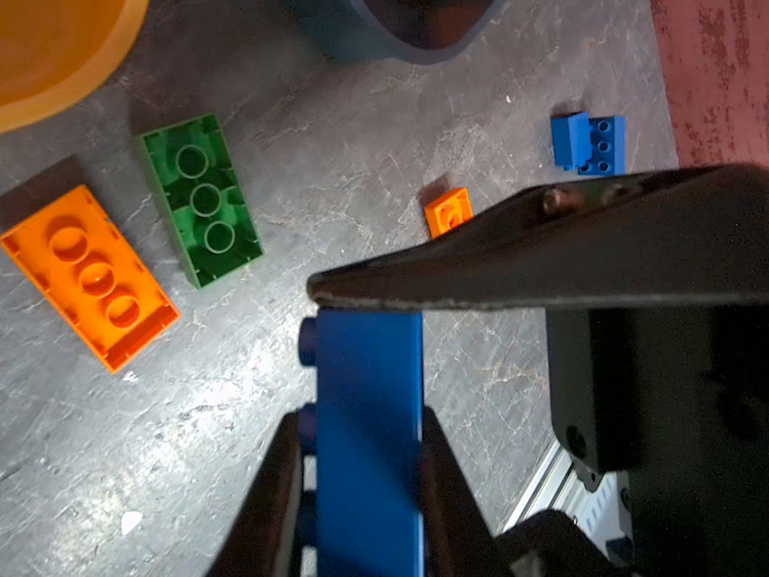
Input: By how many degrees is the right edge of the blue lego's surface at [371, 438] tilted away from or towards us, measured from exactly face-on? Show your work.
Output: Normal (right, down, forward): [-0.07, 0.13, -0.99]
Result: Towards by 7 degrees.
